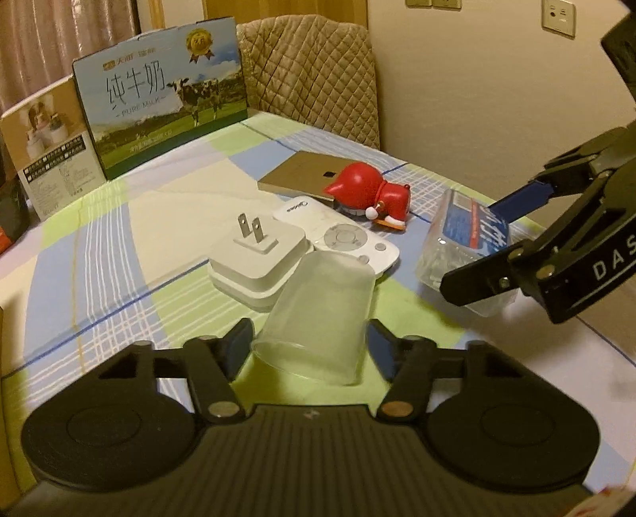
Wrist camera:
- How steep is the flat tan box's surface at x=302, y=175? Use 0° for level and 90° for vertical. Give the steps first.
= Normal (right, down, forward): [-0.04, -0.72, -0.70]
Up: [-0.05, -0.72, -0.70]
Result: 0 deg
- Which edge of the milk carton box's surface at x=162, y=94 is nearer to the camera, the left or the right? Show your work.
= Normal (right, down, forward): [0.71, 0.46, -0.54]
Result: left
